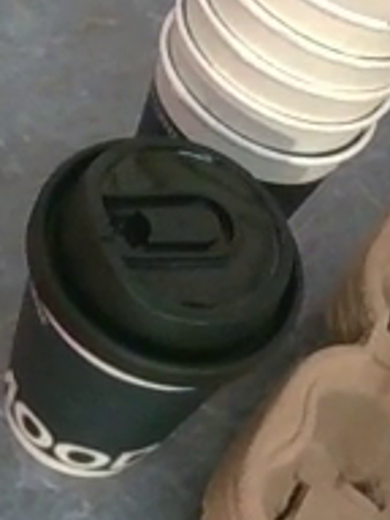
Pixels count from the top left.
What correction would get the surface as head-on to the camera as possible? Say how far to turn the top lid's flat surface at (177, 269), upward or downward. Turn it 32° downward
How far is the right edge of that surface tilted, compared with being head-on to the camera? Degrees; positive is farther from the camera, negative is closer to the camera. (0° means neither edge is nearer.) 23
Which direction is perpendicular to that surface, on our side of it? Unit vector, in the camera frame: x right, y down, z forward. x=0.35, y=-0.51, z=-0.79
